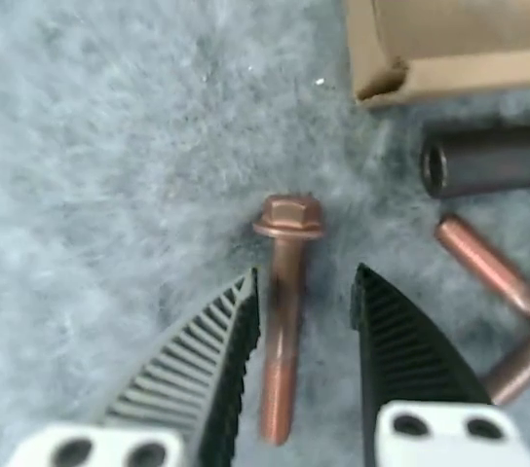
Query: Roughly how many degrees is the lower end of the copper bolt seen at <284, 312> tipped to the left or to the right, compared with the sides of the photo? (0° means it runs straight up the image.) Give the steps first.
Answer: Ends: lower <274, 445>; upper <293, 193>
Result: to the left by 4 degrees
